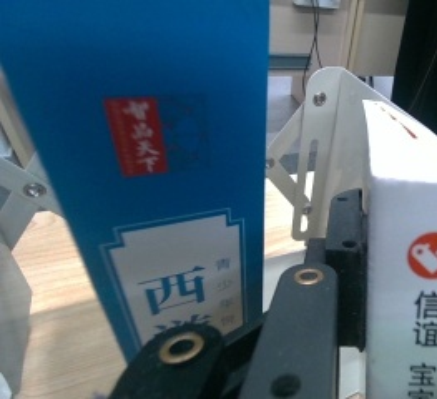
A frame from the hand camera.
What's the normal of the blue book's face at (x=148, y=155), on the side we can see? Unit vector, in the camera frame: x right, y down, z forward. x=0.22, y=0.56, z=-0.80
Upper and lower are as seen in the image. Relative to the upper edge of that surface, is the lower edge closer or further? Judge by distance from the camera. further
